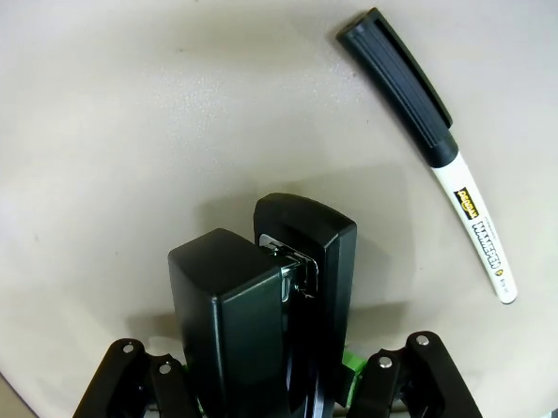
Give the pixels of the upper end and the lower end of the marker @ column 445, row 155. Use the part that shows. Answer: column 356, row 20 and column 508, row 304
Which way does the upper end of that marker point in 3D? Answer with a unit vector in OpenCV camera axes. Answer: [-0.65, -0.64, -0.41]
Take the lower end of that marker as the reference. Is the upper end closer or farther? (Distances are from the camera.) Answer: Closer.
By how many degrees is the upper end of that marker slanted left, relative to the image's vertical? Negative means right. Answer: 28
